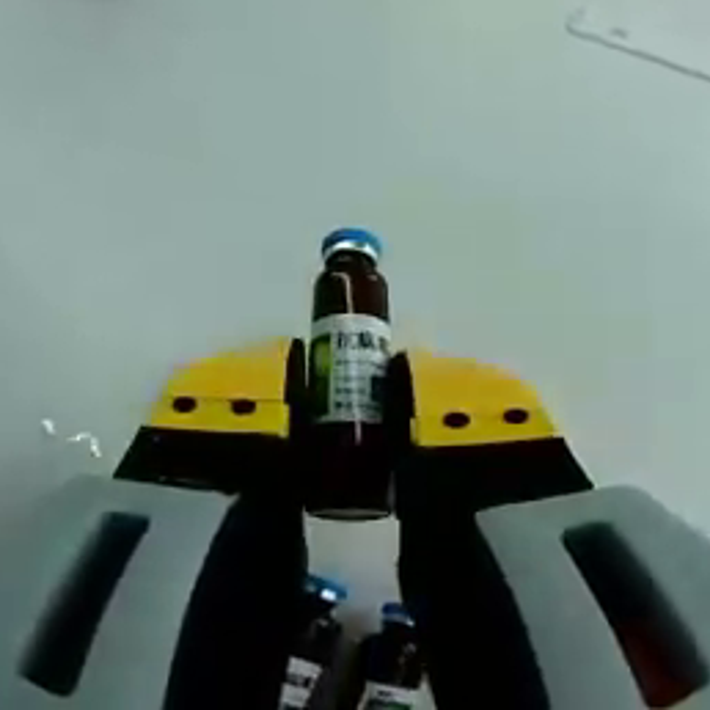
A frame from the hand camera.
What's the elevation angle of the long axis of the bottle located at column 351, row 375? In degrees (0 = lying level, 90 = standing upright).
2 degrees
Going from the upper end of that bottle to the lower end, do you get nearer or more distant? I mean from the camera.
nearer
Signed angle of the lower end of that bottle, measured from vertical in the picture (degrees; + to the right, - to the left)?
-2
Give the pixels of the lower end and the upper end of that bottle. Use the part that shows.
column 347, row 518 and column 355, row 229
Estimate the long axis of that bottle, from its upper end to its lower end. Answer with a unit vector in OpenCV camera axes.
[-0.02, 0.87, -0.49]
